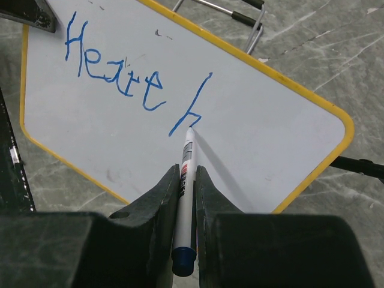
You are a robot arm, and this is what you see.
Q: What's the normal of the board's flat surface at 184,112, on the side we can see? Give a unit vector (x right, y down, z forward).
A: (-0.33, 0.39, -0.86)
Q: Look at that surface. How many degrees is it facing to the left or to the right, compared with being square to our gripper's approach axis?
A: To the left by 19°.
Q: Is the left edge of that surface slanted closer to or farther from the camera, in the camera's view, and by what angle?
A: Farther from the camera by 22°.
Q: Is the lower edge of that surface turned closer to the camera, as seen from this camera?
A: No.
